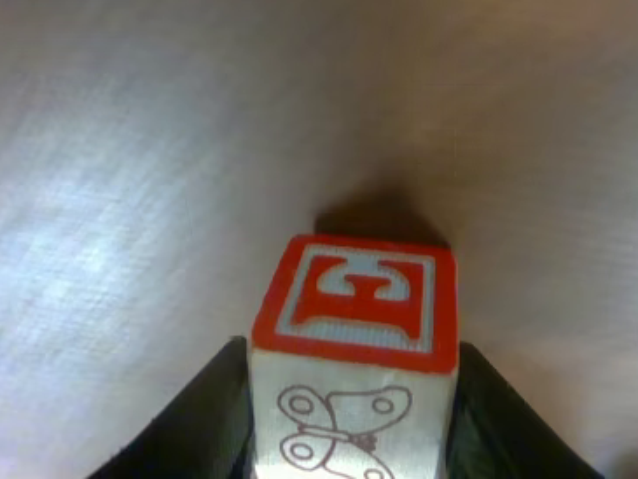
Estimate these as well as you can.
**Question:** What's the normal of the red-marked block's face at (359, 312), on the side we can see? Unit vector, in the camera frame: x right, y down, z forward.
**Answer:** (-0.01, -0.76, -0.65)

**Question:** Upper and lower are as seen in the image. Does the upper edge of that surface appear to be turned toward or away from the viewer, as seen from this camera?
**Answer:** Away from the viewer

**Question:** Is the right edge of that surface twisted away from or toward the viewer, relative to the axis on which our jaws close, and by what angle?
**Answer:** Away from the viewer by 1°

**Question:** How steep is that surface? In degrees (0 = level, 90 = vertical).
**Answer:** 85°

